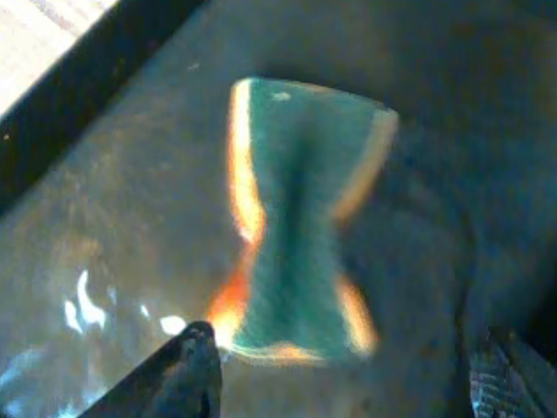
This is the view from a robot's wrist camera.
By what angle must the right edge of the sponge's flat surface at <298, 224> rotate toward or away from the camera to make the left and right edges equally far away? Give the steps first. Normal (right, down, forward): (0.06, -0.04, -1.00)
Result: Turn it 5° toward the camera.
